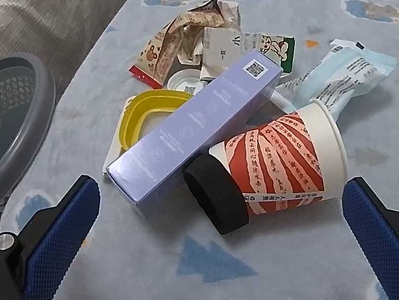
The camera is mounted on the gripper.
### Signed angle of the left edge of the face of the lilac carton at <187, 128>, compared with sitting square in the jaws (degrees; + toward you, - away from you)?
5

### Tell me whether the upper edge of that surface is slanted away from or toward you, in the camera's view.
Away from me

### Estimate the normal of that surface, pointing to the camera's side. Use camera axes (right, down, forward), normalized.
x=0.04, y=-0.41, z=-0.91

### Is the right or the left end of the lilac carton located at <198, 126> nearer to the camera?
The left end

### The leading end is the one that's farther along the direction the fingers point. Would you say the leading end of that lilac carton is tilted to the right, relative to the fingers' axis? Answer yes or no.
Yes

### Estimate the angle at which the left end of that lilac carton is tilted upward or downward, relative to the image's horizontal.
Downward by 40 degrees

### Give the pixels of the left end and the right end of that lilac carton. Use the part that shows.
<121, 190> and <275, 61>

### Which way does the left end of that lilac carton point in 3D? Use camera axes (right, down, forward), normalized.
x=-0.71, y=0.63, z=-0.33

